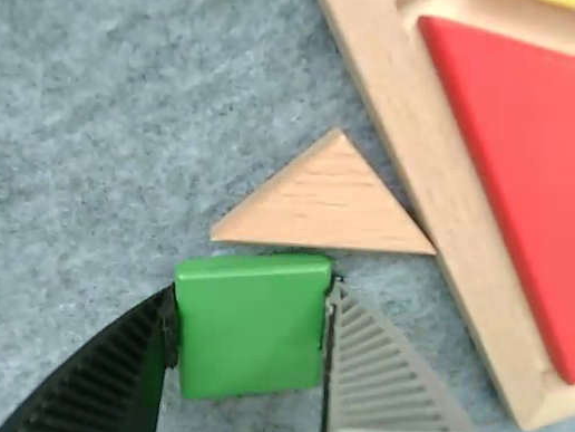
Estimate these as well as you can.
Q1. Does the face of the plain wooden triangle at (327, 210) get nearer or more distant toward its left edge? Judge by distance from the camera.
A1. nearer

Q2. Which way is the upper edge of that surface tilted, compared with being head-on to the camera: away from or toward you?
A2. toward

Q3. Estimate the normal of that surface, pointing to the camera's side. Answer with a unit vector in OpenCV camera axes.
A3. [0.11, 0.39, -0.91]

